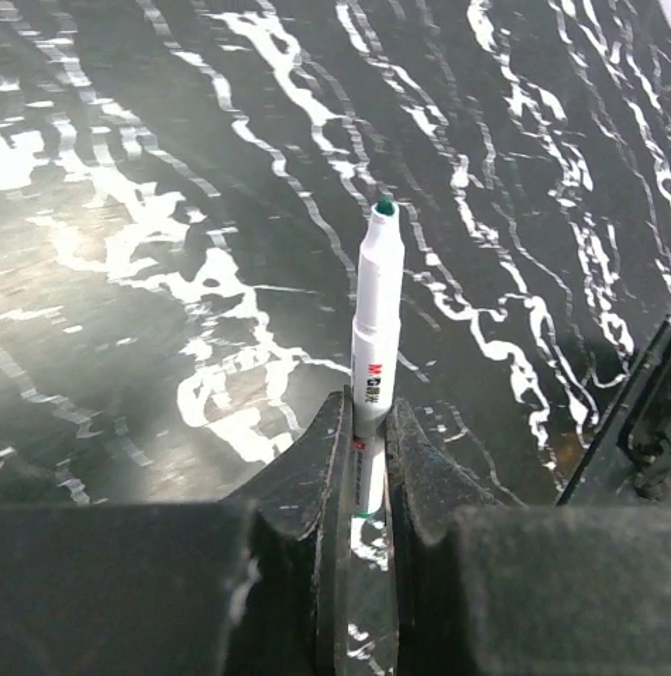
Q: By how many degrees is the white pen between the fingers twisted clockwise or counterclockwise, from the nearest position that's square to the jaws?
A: 3° clockwise
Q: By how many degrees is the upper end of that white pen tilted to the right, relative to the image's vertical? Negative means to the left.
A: 3
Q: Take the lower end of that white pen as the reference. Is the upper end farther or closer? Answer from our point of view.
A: closer
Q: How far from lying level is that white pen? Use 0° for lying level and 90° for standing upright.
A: 40°
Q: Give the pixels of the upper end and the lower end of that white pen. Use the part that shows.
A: (384, 199) and (365, 516)
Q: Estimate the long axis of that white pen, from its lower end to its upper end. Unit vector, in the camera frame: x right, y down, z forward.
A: [-0.01, -0.73, -0.68]
